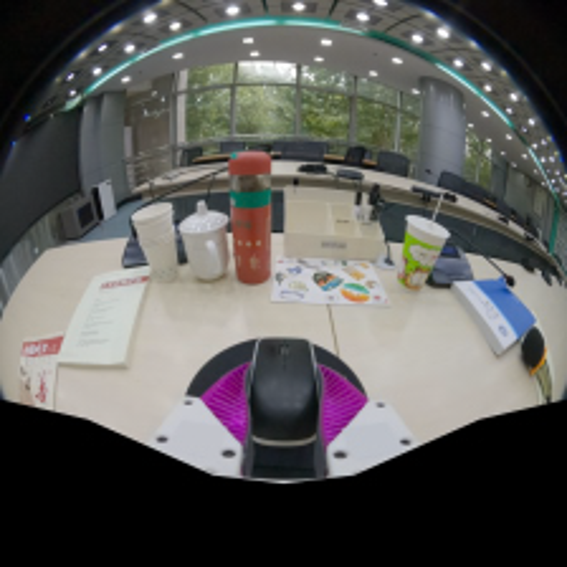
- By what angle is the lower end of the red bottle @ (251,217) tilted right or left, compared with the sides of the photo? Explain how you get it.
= Ends: lower (254,282); upper (249,152)
Result: 2° right
